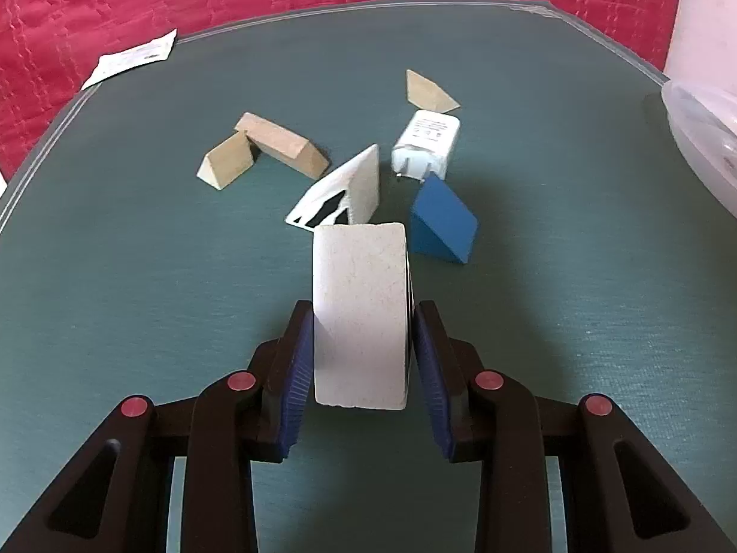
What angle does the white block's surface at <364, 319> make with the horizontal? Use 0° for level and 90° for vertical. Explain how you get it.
Normal (right, down, forward): x=-0.17, y=0.00, z=-0.99
Up: x=-0.05, y=-0.56, z=-0.83
Result: 35°.
